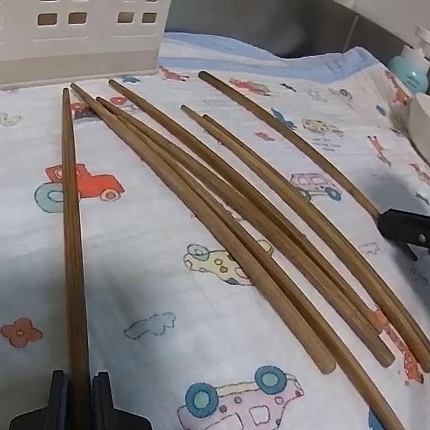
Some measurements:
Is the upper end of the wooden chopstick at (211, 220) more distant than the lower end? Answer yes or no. Yes
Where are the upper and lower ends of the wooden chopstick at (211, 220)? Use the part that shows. (70, 85) and (331, 372)
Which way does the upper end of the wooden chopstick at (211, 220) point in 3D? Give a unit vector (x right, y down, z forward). (-0.63, -0.66, 0.41)
